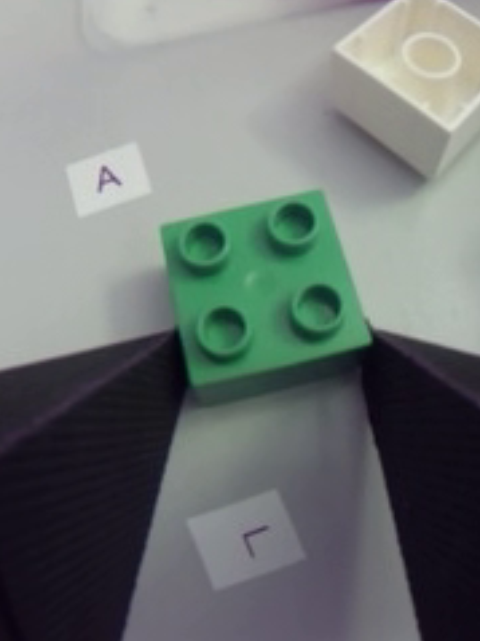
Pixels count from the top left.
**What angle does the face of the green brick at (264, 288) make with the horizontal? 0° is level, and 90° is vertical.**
3 deg

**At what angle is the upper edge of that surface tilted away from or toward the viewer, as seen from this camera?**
away from the viewer by 18 deg

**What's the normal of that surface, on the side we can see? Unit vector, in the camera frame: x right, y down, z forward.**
x=-0.04, y=-0.25, z=-0.97

